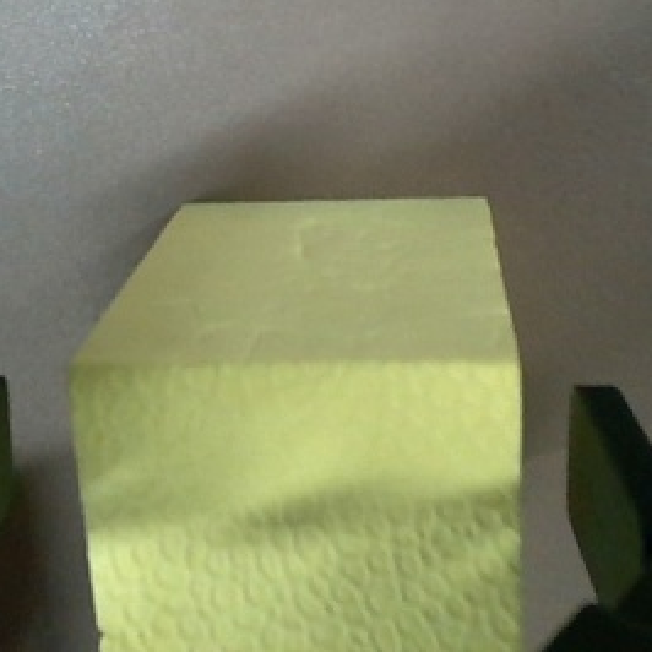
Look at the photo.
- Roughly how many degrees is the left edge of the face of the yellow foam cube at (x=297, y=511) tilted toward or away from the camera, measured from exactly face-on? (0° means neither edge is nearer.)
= Away by 8°
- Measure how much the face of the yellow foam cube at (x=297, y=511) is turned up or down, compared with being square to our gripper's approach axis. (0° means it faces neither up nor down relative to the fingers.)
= Down by 6°
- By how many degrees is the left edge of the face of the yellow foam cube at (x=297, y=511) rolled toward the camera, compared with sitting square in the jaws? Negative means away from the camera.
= -4
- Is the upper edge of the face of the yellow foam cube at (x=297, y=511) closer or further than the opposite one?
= Closer
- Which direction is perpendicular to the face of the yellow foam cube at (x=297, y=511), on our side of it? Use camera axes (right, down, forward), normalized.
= (-0.09, 0.43, -0.90)
